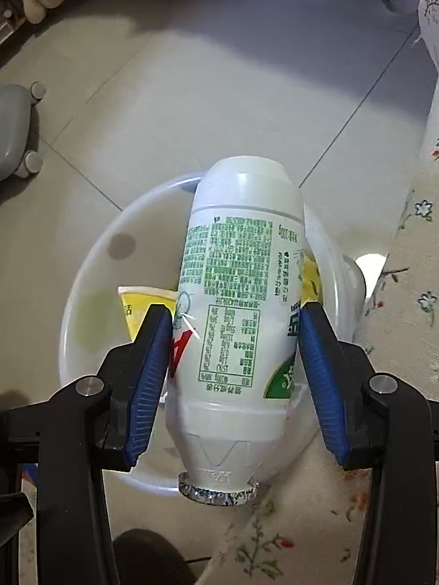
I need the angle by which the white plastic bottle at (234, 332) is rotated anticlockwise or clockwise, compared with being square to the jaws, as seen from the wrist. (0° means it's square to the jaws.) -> clockwise by 7°
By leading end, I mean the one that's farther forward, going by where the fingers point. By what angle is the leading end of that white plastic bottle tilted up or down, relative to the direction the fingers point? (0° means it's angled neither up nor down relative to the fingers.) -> up by 55°
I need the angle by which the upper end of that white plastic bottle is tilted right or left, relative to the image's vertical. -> right by 6°
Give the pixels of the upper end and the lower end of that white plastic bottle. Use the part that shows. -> (252, 156) and (216, 504)
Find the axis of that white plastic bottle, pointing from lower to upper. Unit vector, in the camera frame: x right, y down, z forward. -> x=0.11, y=-0.98, z=0.15
